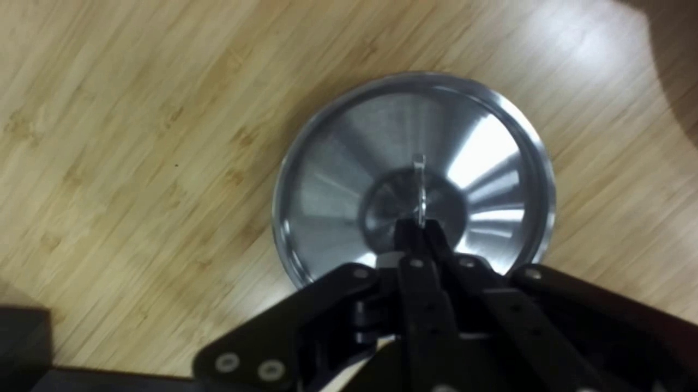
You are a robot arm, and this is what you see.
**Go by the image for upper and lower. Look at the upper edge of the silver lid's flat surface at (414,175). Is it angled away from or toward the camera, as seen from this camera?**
toward the camera

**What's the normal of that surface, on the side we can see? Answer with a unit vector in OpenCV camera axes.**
(-0.03, 0.21, -0.98)

